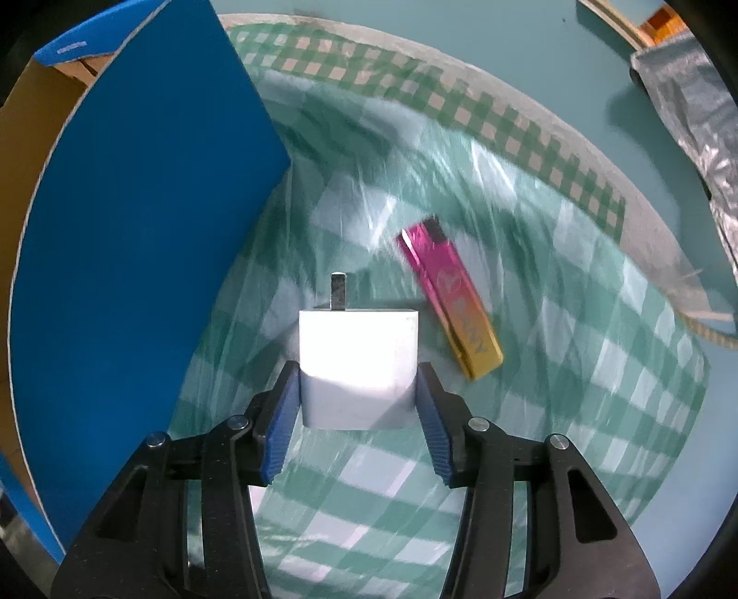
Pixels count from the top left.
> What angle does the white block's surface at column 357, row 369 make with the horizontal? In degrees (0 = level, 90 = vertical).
3 degrees
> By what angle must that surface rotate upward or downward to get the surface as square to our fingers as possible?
turn it 13 degrees down
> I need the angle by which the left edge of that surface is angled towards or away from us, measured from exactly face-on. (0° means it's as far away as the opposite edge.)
2 degrees towards
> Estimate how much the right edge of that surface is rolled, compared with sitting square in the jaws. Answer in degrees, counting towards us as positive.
-2
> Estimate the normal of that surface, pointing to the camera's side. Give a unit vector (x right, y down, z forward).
x=0.08, y=0.03, z=-1.00
